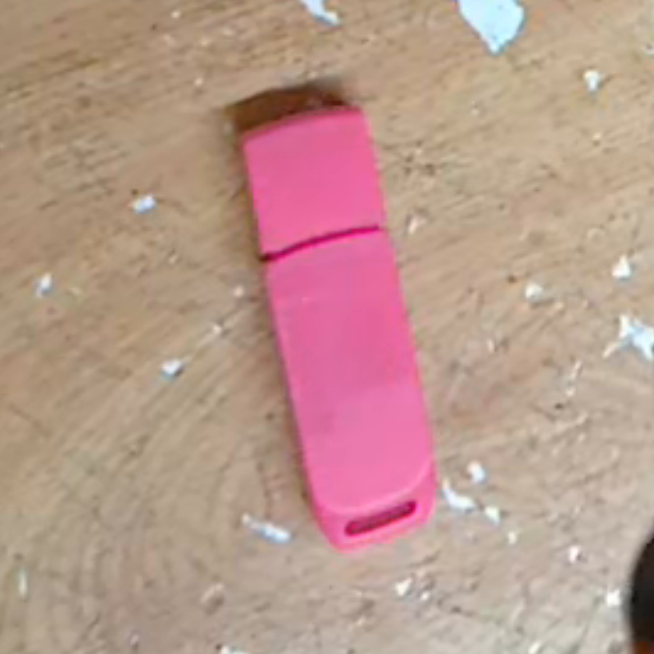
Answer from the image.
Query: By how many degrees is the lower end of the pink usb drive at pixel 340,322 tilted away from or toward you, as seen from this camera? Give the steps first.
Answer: Ends: lower 381,539; upper 299,113
Axis, upper to lower (right, down, forward): x=0.22, y=0.97, z=0.09
Result: 5 deg away from me
